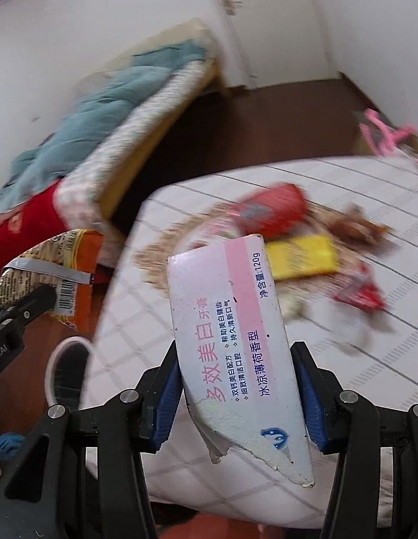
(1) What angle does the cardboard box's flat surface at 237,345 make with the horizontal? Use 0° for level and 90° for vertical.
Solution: 15 deg
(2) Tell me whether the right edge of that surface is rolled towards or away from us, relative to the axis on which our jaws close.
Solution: towards
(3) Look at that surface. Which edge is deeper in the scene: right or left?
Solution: left
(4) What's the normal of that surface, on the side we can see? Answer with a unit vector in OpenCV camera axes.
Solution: x=-0.30, y=-0.34, z=-0.89
